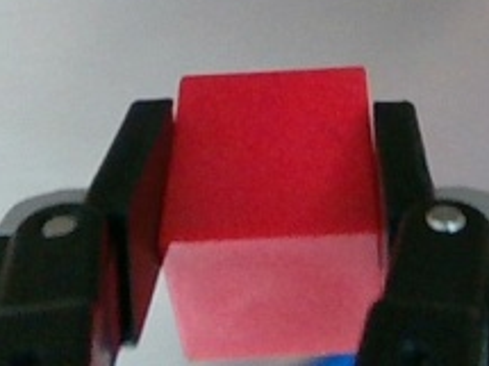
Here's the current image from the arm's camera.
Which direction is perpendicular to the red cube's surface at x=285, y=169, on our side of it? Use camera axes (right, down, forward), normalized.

x=-0.09, y=-0.66, z=-0.75

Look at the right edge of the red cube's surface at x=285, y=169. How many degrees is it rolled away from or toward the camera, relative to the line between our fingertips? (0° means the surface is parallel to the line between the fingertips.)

1 deg toward.

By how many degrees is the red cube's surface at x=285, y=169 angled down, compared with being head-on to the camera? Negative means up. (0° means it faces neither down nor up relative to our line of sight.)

-42

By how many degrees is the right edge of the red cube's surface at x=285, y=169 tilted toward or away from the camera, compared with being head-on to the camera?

5 deg toward.

